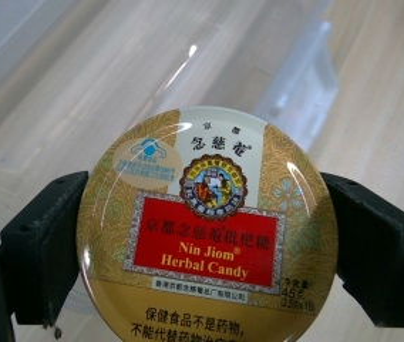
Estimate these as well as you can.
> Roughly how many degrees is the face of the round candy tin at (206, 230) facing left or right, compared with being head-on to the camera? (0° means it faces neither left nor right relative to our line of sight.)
5 deg right
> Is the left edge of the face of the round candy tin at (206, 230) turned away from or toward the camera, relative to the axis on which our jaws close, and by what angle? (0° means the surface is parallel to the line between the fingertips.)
1 deg away from the camera
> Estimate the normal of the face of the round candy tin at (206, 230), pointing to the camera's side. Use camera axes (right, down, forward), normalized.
(0.08, -0.16, -0.98)
